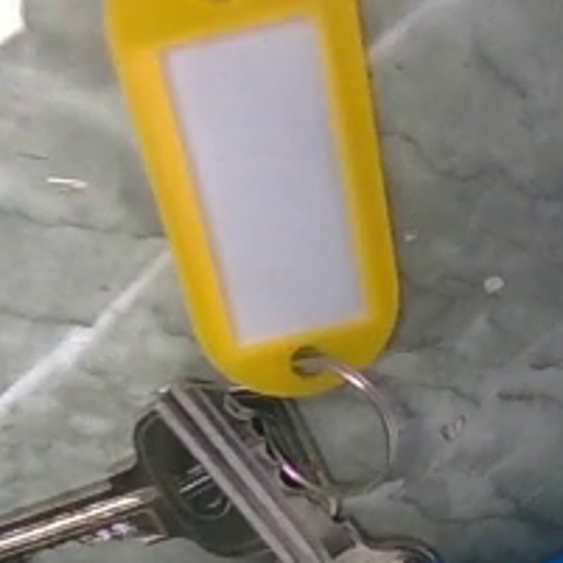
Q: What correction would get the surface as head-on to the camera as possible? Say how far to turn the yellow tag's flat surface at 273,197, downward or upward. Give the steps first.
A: Normal (right, down, forward): [0.06, 0.42, -0.90]
Result: turn it 21 degrees upward
